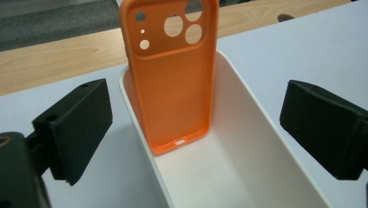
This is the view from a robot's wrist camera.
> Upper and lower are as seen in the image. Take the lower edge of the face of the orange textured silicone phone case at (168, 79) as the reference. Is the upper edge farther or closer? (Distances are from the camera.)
Closer.
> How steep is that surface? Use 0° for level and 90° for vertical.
64 deg.
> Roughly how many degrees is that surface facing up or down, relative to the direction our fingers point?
Down by 17 deg.
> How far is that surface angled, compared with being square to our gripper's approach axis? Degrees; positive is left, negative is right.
-25
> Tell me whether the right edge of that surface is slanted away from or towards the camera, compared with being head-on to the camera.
Away from the camera.
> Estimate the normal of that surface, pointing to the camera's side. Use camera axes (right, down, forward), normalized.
[0.41, 0.52, -0.75]
